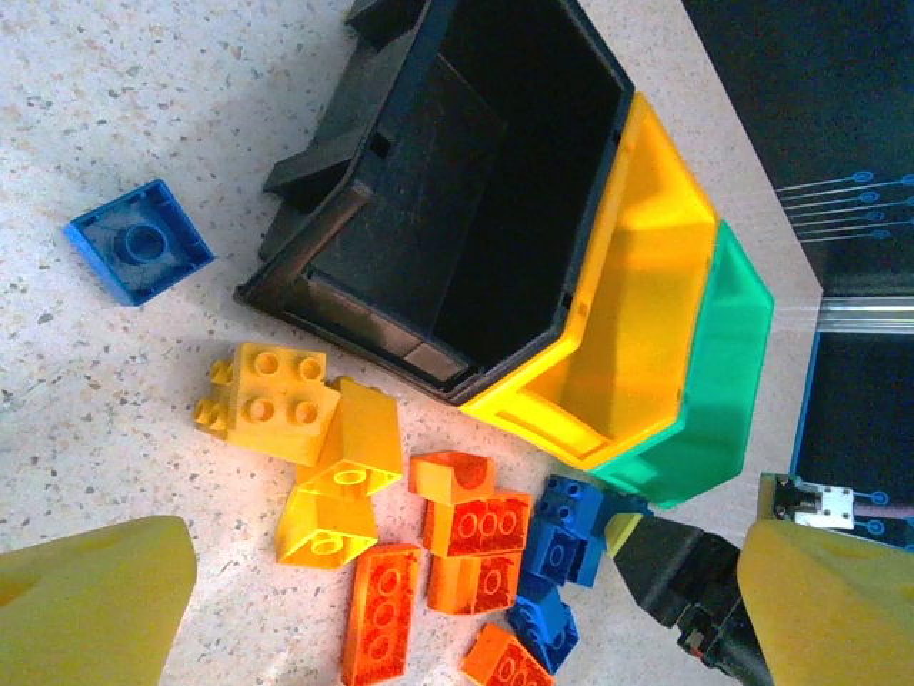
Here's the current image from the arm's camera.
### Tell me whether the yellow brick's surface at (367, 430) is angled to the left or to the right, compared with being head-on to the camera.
To the right

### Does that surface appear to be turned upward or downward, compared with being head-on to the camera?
Upward

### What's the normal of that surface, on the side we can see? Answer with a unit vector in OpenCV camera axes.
[0.71, -0.49, -0.50]

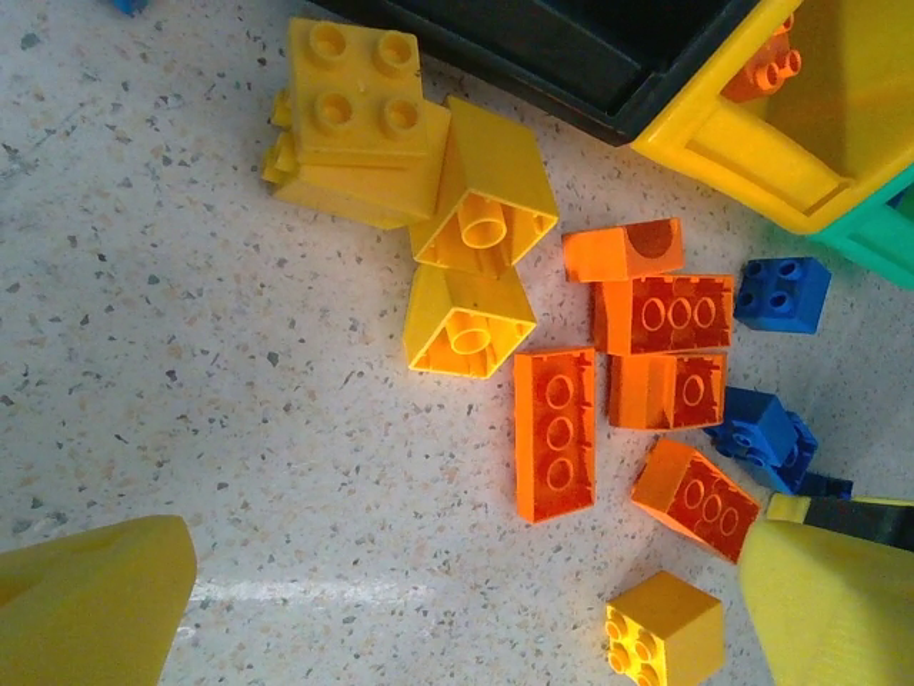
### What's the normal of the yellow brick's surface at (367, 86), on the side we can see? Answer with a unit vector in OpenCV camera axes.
[0.39, -0.04, -0.92]

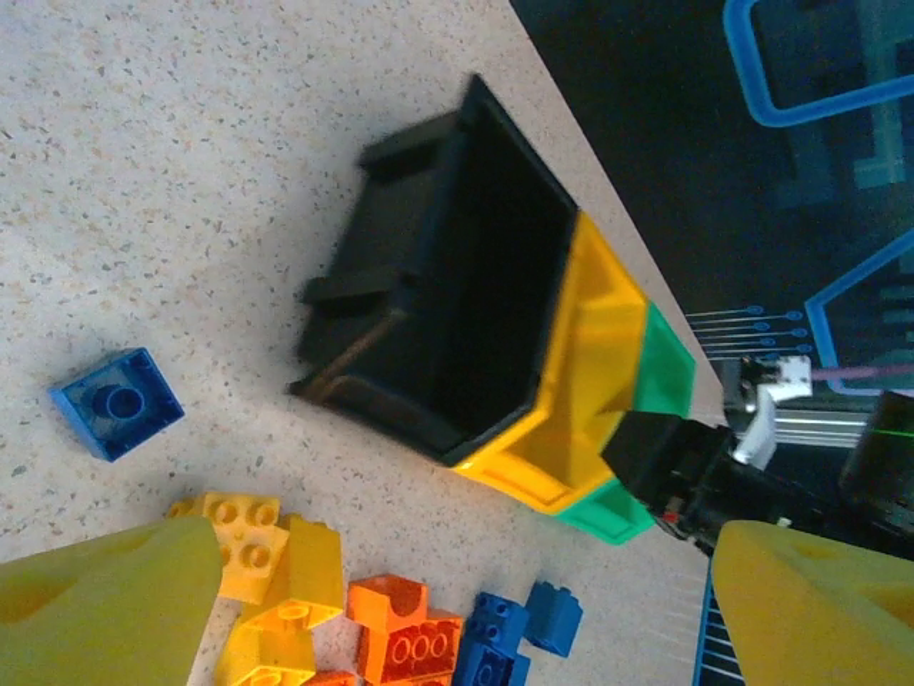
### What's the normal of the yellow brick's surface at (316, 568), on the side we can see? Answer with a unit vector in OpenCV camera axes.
[0.78, -0.53, -0.35]

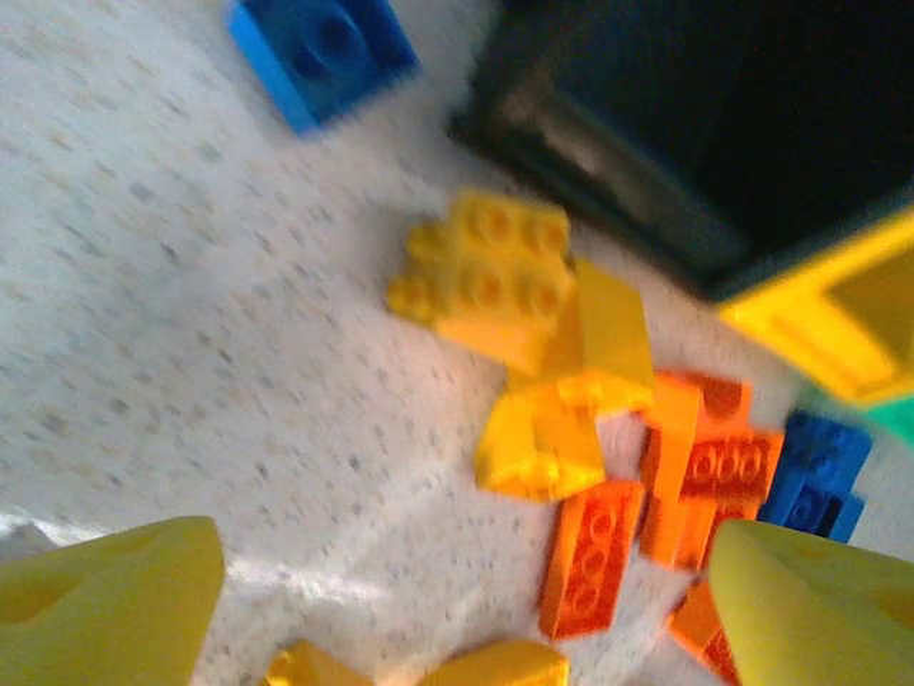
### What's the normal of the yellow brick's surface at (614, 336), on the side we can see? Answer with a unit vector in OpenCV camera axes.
[0.58, -0.36, -0.73]

